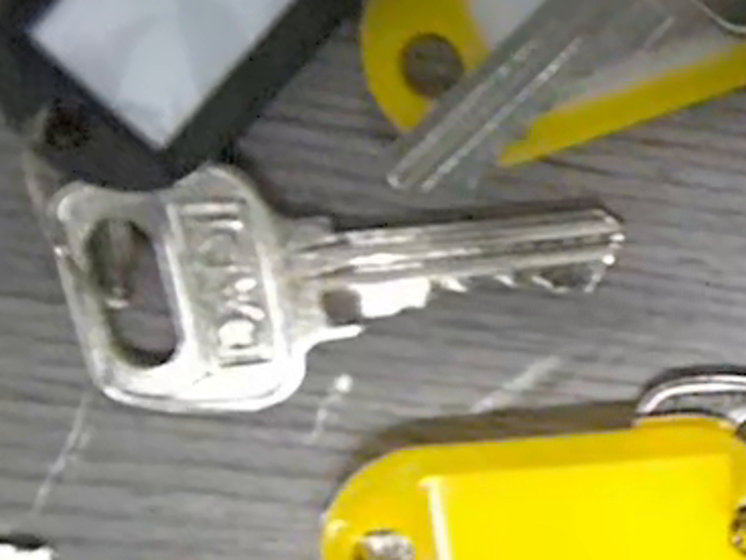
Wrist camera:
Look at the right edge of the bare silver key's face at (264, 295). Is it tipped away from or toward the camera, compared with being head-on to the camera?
toward the camera
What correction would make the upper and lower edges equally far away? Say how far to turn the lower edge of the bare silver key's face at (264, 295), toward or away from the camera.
turn it toward the camera by 16 deg
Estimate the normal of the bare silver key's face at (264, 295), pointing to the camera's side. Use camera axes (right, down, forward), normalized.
x=-0.16, y=0.26, z=-0.95
